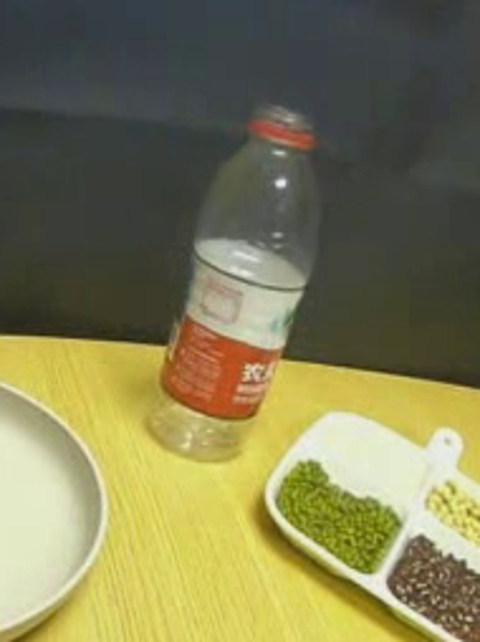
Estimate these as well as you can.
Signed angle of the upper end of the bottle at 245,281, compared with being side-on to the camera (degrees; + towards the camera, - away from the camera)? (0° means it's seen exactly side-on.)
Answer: 10
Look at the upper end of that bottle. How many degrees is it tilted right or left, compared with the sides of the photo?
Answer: Right by 14°
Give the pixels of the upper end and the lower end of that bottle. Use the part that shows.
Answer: 281,106 and 190,456
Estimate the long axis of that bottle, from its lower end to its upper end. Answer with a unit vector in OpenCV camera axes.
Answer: (0.29, -0.93, -0.22)
